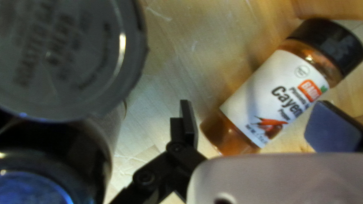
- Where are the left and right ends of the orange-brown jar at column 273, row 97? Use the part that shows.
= column 217, row 149 and column 347, row 29
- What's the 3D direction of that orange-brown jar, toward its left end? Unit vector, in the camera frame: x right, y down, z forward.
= [-0.69, 0.71, 0.13]
